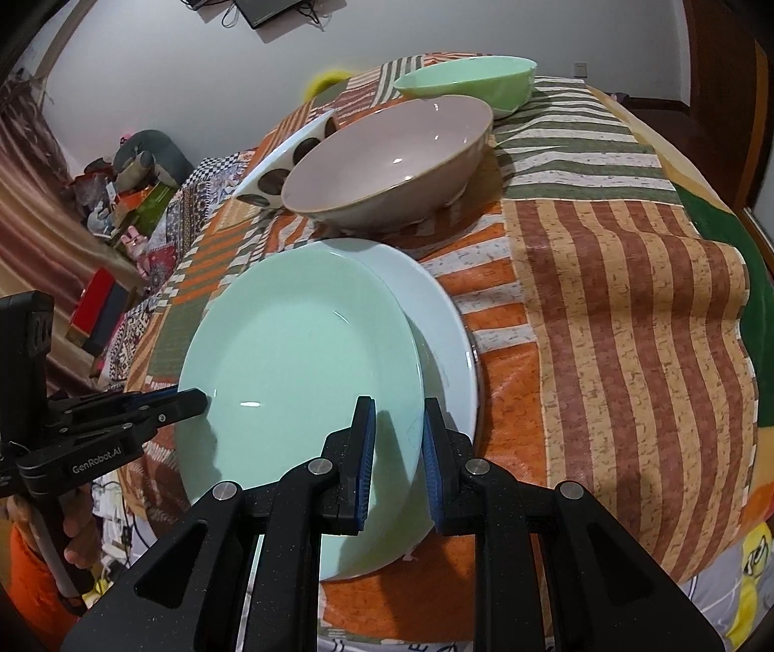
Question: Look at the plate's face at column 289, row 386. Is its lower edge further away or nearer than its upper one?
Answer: Nearer

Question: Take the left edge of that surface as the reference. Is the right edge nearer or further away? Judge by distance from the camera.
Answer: Nearer

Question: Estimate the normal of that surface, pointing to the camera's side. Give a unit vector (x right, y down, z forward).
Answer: (-0.37, -0.34, -0.86)

